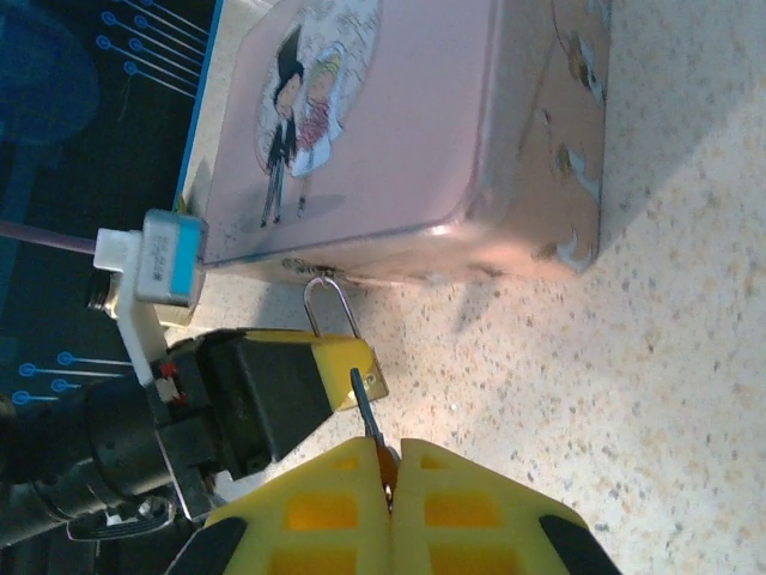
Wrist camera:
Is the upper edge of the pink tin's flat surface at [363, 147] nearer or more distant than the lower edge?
more distant
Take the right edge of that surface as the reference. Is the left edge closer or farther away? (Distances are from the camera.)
farther away
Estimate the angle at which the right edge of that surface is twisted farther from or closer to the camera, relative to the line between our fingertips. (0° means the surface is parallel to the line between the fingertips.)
46 degrees closer to the camera
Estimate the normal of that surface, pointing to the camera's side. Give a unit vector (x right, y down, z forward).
x=-0.73, y=-0.19, z=-0.65
